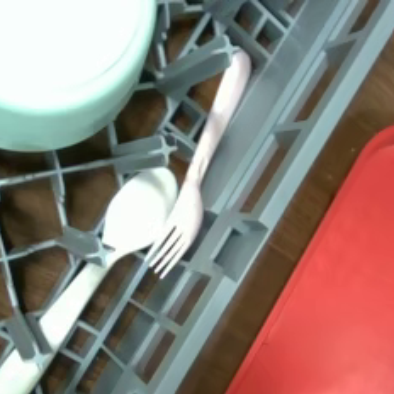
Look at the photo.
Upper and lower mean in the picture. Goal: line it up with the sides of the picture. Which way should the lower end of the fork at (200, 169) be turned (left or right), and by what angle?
Turn it right by 20 degrees.
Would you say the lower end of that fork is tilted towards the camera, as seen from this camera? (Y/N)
Y
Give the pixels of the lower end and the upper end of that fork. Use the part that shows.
(160, 277) and (243, 50)
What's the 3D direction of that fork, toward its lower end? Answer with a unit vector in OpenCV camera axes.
(-0.29, 0.81, -0.51)
